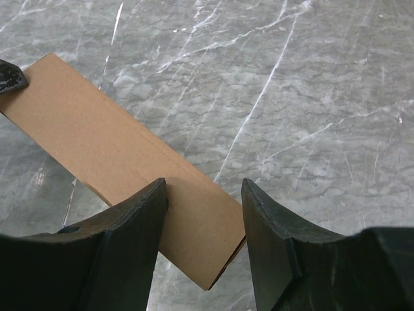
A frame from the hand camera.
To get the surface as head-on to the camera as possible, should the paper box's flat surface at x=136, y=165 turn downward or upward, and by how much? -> Turn it 17 deg downward
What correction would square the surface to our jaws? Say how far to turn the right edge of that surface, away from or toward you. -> Turn it 6 deg toward me
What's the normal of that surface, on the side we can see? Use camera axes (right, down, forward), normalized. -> (0.07, -0.32, -0.94)
